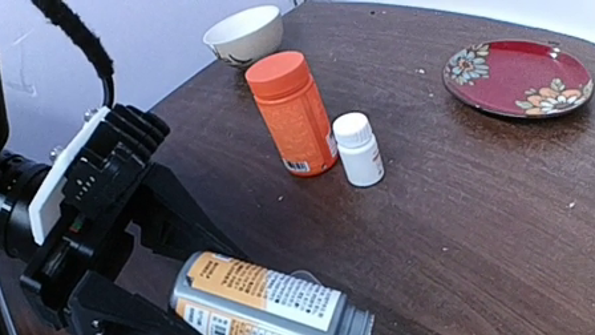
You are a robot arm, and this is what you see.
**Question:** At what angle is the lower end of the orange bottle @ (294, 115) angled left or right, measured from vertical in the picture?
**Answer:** 22 deg right

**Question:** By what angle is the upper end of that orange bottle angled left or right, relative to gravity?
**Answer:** 0 deg

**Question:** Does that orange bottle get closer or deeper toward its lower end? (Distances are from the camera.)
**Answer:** deeper

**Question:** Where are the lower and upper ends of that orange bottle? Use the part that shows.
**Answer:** (318, 175) and (269, 55)

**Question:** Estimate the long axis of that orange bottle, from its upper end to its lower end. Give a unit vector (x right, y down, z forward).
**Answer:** (0.31, 0.76, 0.57)

